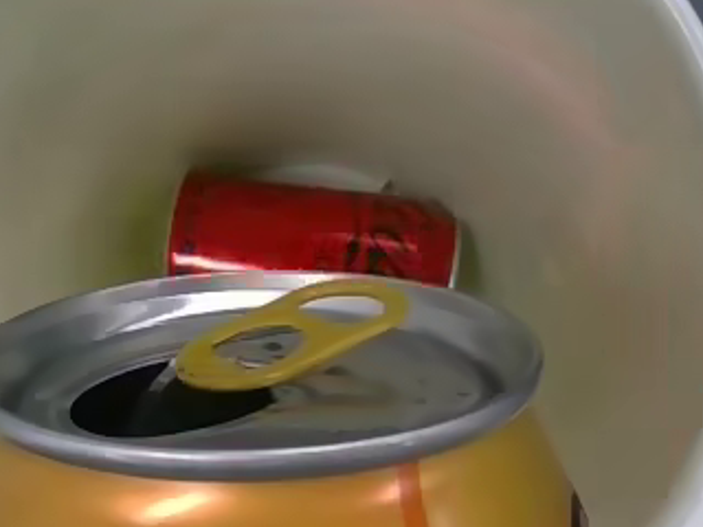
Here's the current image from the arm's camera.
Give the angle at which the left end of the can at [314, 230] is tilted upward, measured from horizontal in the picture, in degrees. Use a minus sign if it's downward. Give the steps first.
Ends: left [168, 214]; right [460, 247]
Result: 6
